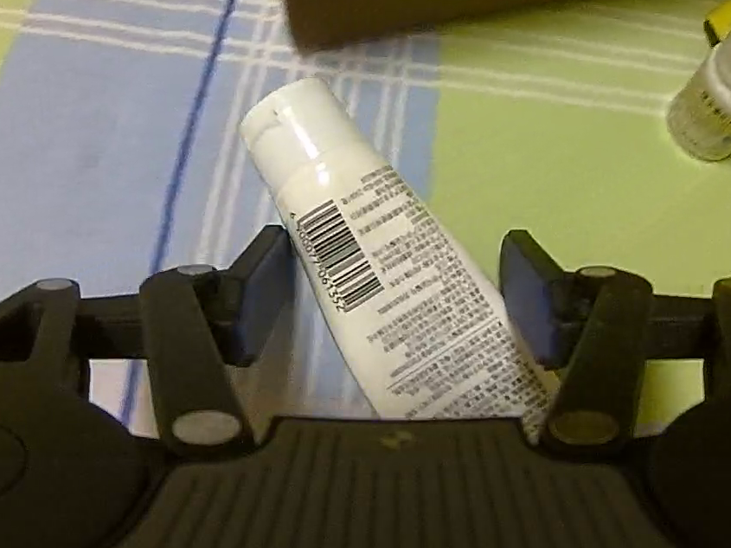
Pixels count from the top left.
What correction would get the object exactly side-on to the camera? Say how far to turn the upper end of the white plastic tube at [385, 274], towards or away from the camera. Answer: Turn it 20 degrees towards the camera.
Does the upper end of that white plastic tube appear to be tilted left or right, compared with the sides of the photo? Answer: Left.
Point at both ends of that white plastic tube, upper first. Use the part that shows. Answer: [268, 96] and [508, 445]
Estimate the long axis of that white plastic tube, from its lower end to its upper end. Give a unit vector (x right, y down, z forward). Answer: x=-0.52, y=-0.79, z=0.32
